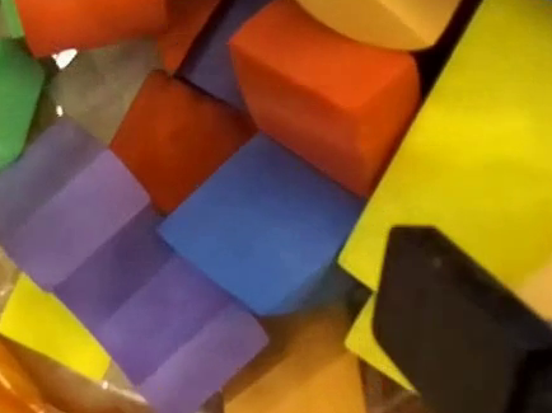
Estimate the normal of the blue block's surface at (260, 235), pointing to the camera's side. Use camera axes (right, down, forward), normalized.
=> [-0.10, -0.40, -0.91]
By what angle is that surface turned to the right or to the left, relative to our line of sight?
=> Left by 7 degrees.
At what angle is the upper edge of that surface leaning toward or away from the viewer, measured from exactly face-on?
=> Away by 22 degrees.
